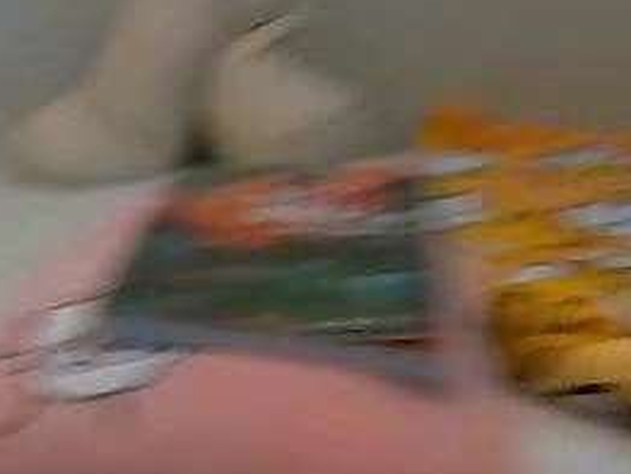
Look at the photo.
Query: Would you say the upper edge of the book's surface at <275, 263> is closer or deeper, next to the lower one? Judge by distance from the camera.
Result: Deeper.
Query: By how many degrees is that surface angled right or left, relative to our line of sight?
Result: Right by 1 degree.
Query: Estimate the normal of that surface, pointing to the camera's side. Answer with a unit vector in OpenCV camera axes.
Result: x=0.03, y=-0.93, z=-0.38
